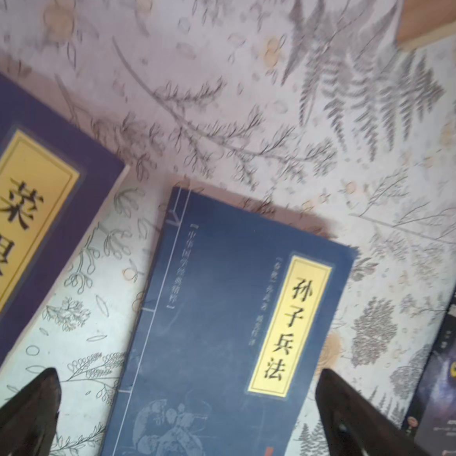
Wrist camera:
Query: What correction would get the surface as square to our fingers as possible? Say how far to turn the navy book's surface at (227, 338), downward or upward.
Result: turn it 18° down
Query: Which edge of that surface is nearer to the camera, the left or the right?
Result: left
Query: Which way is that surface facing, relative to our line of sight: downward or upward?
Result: down
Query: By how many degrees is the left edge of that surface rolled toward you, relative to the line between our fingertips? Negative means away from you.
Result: 15
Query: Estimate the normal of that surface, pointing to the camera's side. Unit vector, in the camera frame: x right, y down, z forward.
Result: [0.38, 0.15, -0.91]
